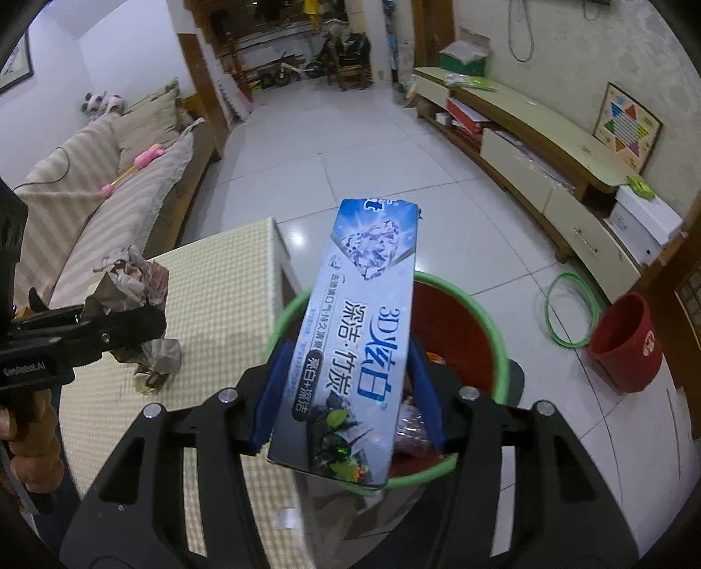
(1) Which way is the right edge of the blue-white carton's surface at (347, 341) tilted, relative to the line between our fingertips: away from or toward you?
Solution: toward
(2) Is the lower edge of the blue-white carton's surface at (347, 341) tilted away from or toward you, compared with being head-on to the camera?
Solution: toward
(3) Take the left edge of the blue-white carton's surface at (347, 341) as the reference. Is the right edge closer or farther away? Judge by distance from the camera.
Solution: closer
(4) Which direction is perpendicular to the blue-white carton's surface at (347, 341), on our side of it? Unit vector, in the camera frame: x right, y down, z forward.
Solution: x=-0.14, y=-0.51, z=-0.85
